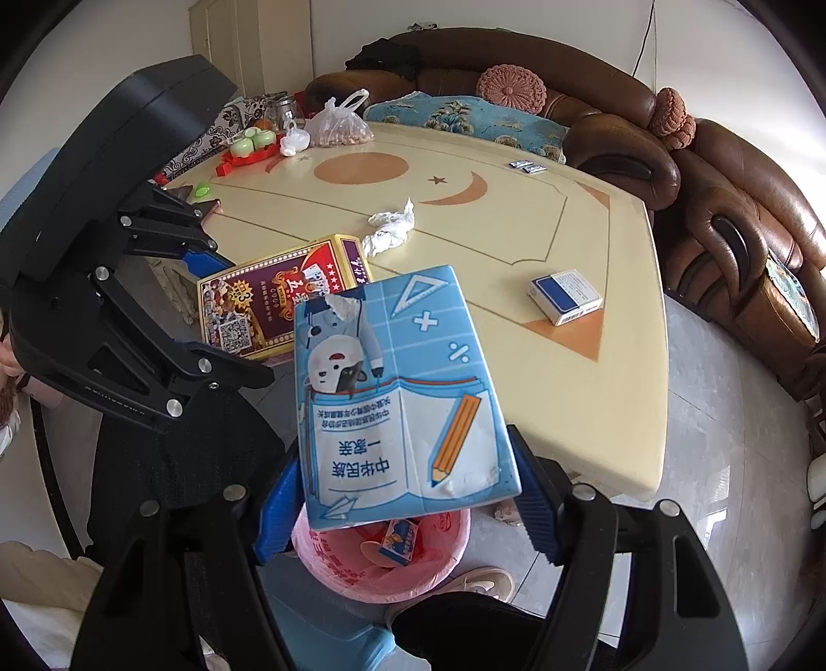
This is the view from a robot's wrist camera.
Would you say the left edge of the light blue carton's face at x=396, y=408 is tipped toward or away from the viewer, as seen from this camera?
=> Away from the viewer.
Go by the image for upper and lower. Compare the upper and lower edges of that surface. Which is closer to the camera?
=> The lower edge.
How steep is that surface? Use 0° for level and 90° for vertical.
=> 13 degrees.
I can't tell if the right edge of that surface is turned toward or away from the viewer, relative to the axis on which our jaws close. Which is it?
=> Toward the viewer.
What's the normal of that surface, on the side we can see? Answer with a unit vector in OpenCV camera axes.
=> (-0.13, -0.48, -0.87)
